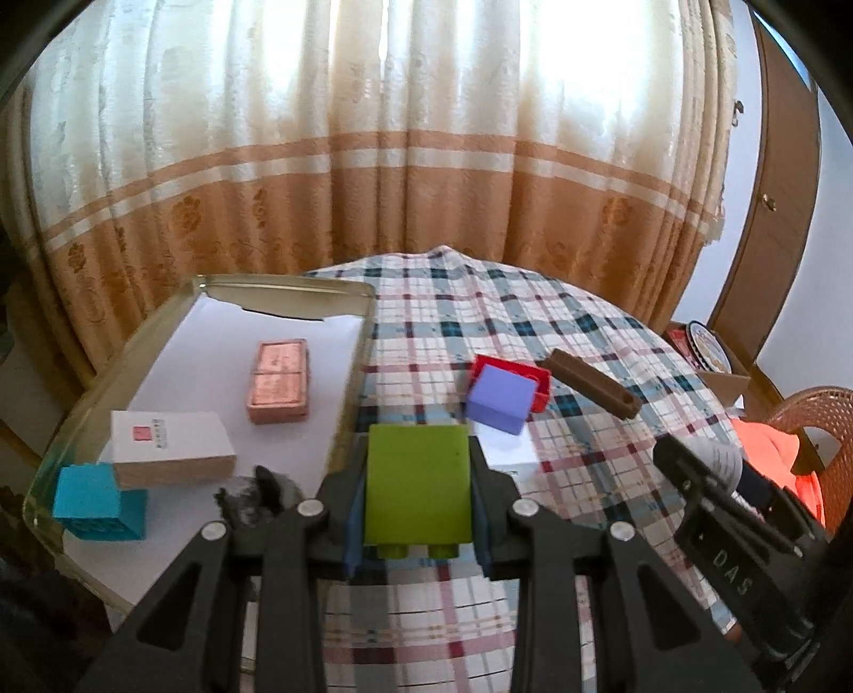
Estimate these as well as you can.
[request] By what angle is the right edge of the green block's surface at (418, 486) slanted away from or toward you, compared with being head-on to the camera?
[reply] 2 deg away from me
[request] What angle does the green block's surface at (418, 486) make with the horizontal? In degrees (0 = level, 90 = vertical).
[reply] 19 deg
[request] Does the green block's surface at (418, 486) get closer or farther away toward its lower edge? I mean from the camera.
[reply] Closer
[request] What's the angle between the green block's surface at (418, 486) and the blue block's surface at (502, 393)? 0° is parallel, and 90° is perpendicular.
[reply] 18 deg
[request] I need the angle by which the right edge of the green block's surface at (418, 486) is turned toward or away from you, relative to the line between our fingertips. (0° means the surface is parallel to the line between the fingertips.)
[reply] 1 deg away from me
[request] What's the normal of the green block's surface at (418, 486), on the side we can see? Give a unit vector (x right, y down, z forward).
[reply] x=0.06, y=-0.55, z=-0.83
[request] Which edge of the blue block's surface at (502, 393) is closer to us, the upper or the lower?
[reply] The lower edge
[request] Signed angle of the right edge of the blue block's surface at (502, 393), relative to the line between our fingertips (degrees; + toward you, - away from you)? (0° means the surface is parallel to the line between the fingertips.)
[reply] -1
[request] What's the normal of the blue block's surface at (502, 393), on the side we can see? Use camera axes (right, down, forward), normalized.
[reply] x=0.06, y=-0.78, z=-0.63
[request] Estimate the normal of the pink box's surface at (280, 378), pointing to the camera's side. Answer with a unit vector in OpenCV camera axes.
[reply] x=0.17, y=-0.77, z=-0.61
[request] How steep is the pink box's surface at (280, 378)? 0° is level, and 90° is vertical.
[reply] 6 deg
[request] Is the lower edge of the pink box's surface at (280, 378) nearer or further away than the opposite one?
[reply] Nearer
